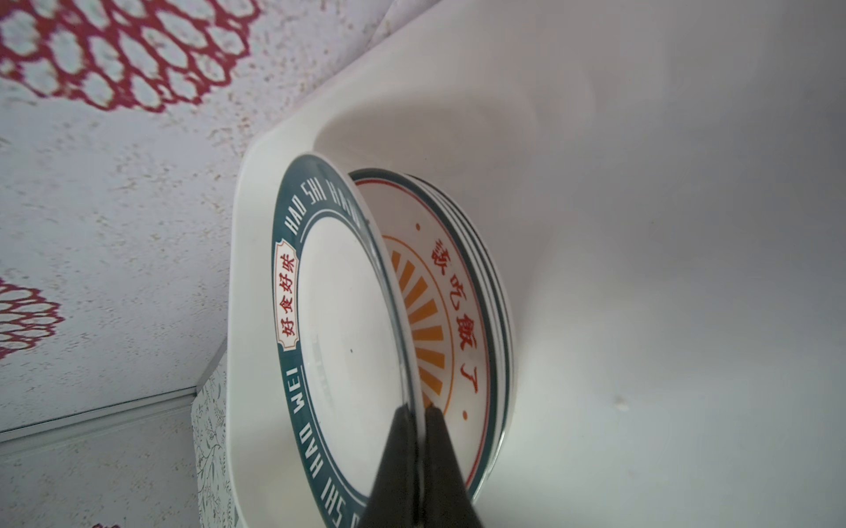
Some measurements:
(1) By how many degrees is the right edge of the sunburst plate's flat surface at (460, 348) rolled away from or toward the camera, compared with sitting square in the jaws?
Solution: Toward by 39 degrees
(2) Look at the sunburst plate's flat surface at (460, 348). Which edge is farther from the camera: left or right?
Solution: Left
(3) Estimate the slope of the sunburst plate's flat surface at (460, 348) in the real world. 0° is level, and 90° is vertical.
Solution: 3 degrees
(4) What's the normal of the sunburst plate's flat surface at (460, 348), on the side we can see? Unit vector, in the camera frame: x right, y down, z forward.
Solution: [-0.62, -0.01, -0.78]
